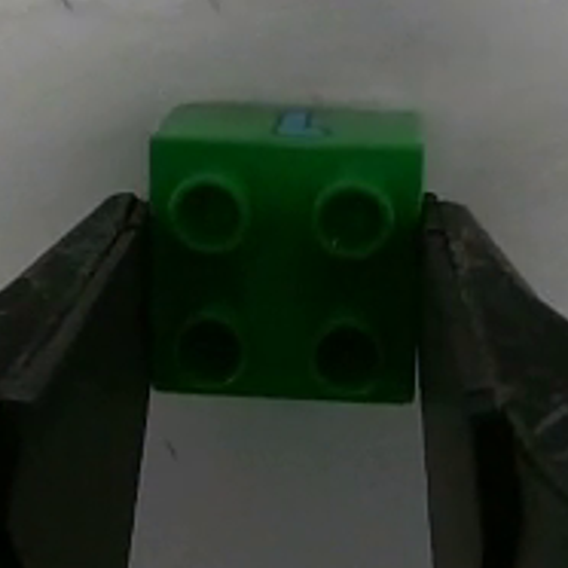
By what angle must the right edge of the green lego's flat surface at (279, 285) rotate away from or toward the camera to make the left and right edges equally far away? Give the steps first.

Normal (right, down, forward): (-0.05, 0.32, -0.95)
Result: Turn it away from the camera by 3 degrees

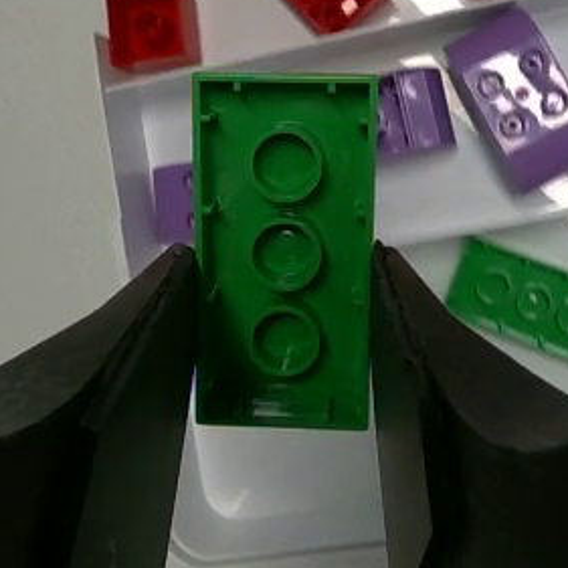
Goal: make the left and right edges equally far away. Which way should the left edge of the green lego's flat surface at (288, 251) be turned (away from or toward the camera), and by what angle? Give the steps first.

Normal (right, down, forward): (-0.08, 0.13, -0.99)
Result: Turn it toward the camera by 4 degrees

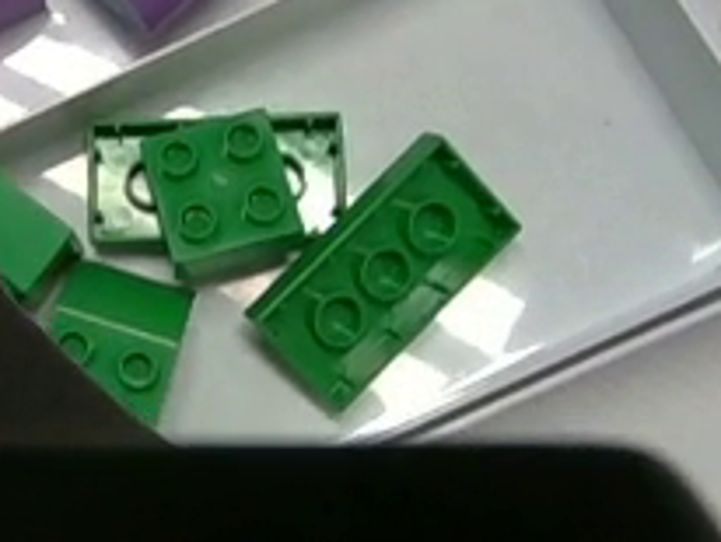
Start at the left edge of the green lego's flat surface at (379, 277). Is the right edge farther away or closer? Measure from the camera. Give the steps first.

Normal (right, down, forward): (0.34, 0.15, -0.93)
Result: Farther away

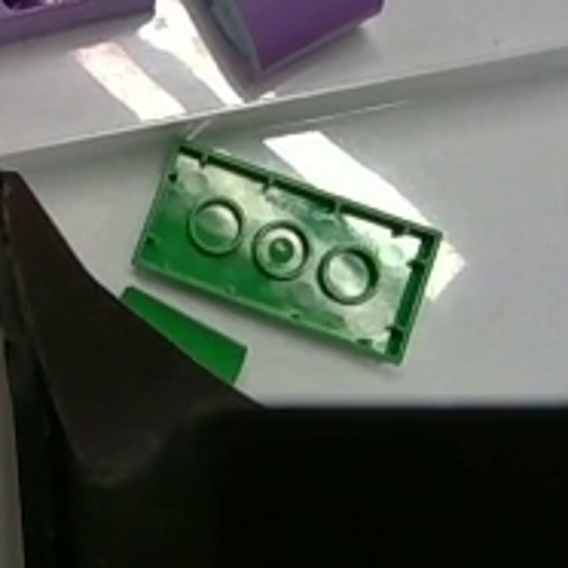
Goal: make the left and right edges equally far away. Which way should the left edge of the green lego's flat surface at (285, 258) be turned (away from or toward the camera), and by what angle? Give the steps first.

Normal (right, down, forward): (0.10, -0.04, -0.99)
Result: Turn it away from the camera by 6 degrees

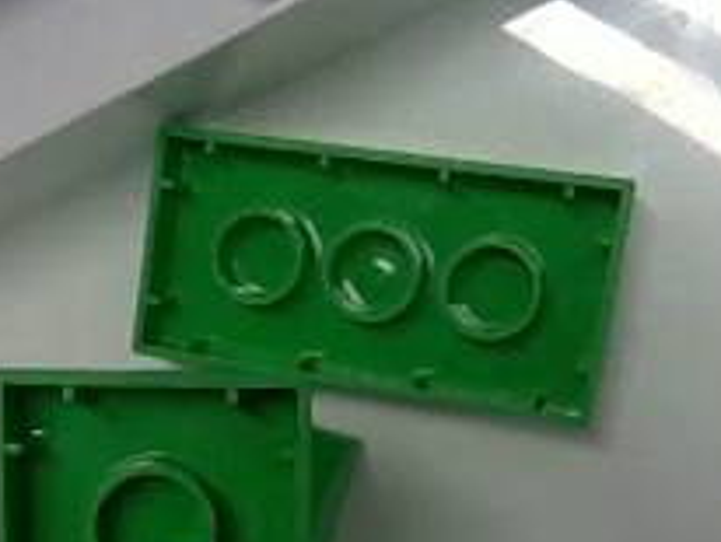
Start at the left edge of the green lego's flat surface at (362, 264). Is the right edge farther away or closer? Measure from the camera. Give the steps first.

Normal (right, down, forward): (-0.19, 0.00, -0.98)
Result: Closer

